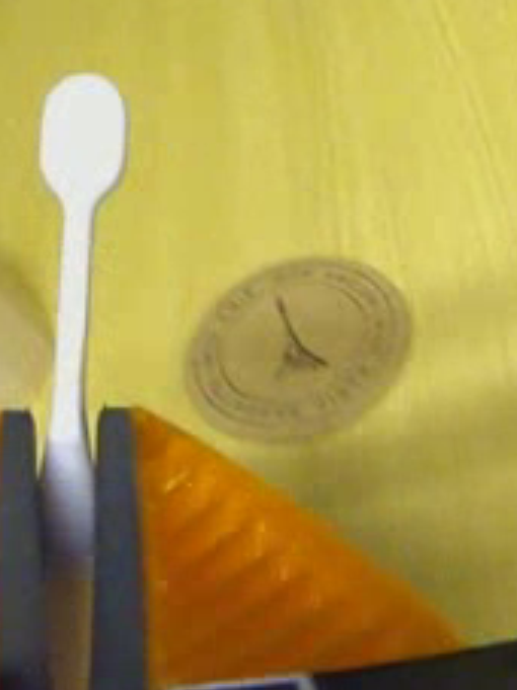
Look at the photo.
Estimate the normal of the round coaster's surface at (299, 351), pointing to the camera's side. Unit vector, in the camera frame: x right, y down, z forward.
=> (-0.33, -0.45, -0.83)
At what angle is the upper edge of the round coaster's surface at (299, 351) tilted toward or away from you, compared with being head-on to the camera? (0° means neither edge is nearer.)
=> away by 28 degrees
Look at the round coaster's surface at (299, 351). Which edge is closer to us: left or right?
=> right
